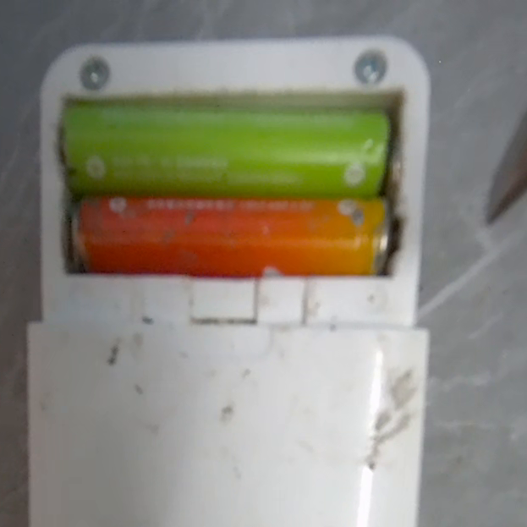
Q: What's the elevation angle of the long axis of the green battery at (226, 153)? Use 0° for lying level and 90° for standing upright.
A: 15°
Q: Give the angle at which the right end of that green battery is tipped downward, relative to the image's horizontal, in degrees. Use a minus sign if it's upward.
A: 2
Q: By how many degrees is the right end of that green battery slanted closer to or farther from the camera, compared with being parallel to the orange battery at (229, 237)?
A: closer to the camera by 1°
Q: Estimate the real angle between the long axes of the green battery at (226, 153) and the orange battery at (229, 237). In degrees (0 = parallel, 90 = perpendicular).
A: 3°
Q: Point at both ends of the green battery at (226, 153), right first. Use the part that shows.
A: (390, 158) and (62, 149)
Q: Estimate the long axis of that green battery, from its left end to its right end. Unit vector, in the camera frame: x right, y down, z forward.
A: x=1.00, y=0.05, z=0.00
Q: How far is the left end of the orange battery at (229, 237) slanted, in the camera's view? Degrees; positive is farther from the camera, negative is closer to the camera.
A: 3
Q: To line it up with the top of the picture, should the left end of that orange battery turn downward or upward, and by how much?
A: turn it upward by 1°
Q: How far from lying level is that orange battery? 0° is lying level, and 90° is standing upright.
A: 15°
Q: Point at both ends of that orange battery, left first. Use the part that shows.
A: (71, 240) and (389, 235)
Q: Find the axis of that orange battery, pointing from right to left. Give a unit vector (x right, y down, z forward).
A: x=-1.00, y=-0.01, z=0.00
